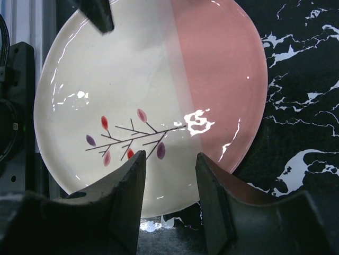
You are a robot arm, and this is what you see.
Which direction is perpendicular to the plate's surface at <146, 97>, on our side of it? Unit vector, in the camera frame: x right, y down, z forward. (-0.30, -0.17, -0.94)
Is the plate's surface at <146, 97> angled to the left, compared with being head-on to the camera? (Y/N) Y
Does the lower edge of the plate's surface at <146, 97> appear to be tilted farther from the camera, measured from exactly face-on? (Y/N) N
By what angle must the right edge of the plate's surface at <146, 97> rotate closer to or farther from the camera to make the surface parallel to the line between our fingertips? Turn it 16° farther from the camera.
